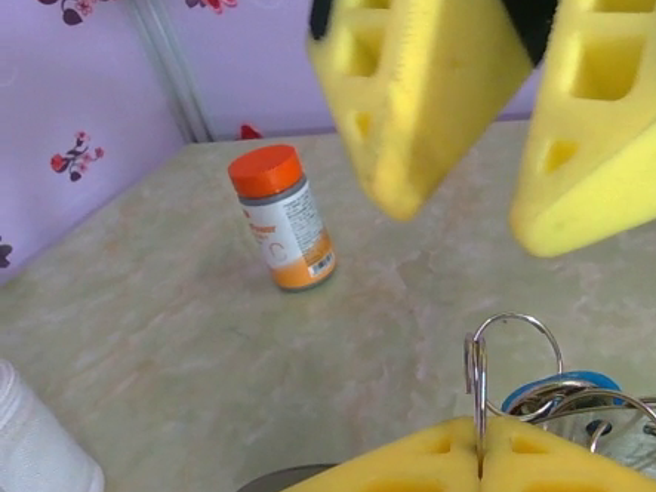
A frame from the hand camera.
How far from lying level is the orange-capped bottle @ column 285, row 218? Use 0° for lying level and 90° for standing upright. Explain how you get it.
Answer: Ends: upper column 255, row 149; lower column 313, row 285
Axis, lower to upper (right, down, forward): x=-0.32, y=-0.82, z=-0.48
Up: x=-0.29, y=-0.81, z=-0.51
Result: 87 degrees.
